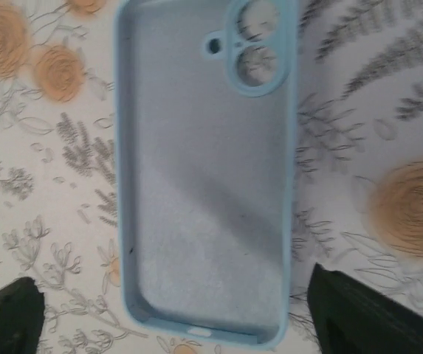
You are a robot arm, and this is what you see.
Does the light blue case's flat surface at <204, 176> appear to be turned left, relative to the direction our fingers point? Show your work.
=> Normal (right, down, forward): [-0.17, 0.16, -0.97]
Fingers: [-0.07, -0.42, 0.90]
Result: yep
